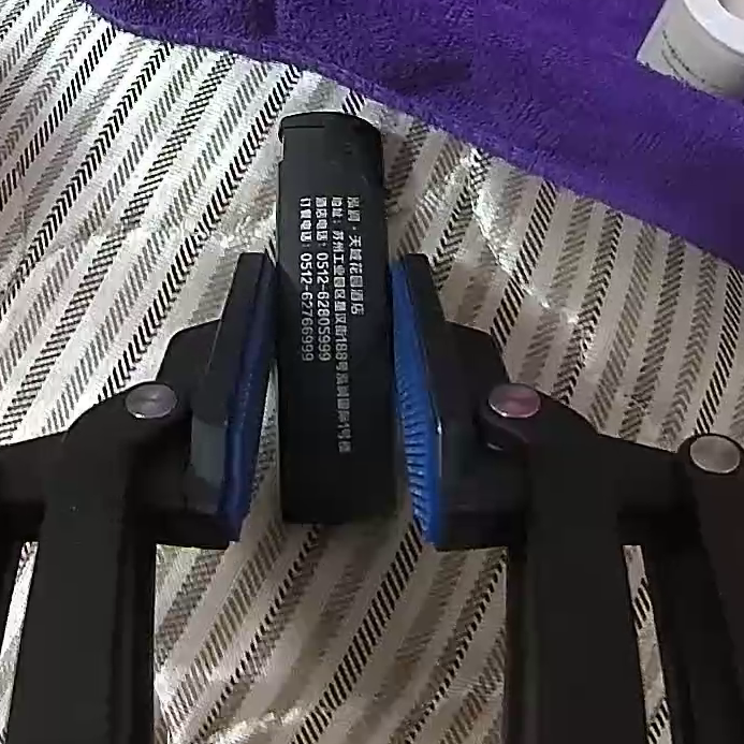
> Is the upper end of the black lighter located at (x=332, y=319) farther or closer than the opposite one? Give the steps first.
Ends: upper (x=319, y=112); lower (x=346, y=525)
Axis, lower to upper (right, down, forward): (-0.08, -0.99, 0.08)
Result: Farther.
